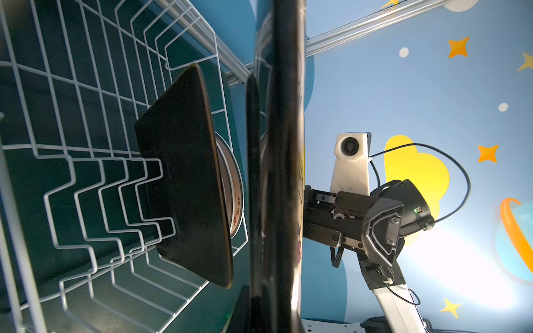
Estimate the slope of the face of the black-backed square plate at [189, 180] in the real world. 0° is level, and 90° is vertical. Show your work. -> Normal (right, down, forward): [-0.65, 0.09, -0.75]
Up: [0.94, -0.14, -0.31]
Result: 67 degrees
